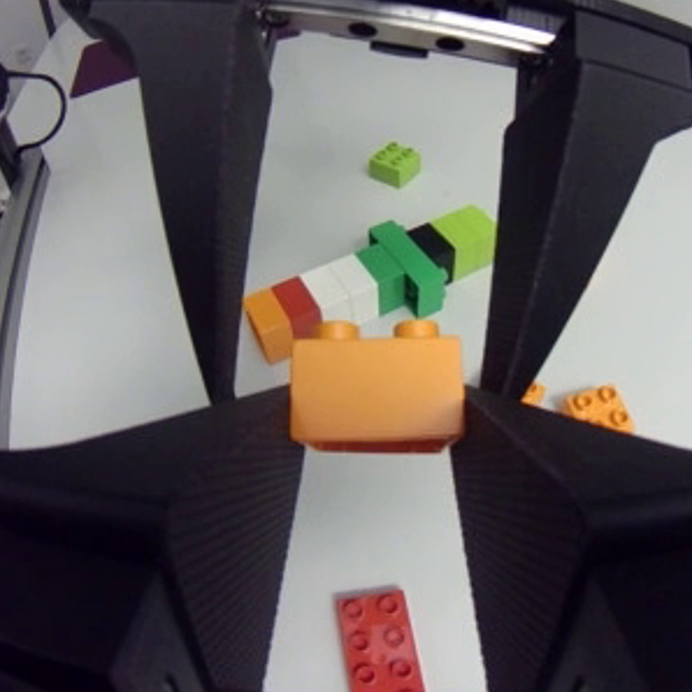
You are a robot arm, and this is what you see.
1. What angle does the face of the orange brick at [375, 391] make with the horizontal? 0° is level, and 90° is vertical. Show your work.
Normal (right, down, forward): x=-0.08, y=-0.19, z=-0.98
Up: x=-0.08, y=-0.59, z=-0.80
Result: 25 degrees
